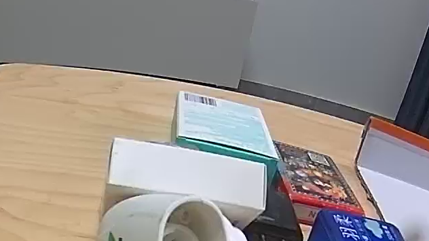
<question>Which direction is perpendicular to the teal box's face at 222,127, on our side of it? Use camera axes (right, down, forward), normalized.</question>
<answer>(0.22, -0.91, -0.35)</answer>
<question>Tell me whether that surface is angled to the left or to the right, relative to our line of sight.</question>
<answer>Right.</answer>
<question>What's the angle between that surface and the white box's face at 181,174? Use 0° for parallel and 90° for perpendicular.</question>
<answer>30 degrees.</answer>
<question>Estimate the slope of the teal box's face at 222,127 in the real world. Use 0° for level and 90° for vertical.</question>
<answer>1 degree.</answer>
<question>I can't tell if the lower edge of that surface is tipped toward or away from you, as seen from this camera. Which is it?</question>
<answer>Toward.</answer>
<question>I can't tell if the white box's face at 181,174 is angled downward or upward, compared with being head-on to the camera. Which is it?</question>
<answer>Up.</answer>
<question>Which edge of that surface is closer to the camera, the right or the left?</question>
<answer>Left.</answer>
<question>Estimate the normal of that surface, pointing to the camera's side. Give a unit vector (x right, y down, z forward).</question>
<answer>(0.24, -0.59, -0.77)</answer>
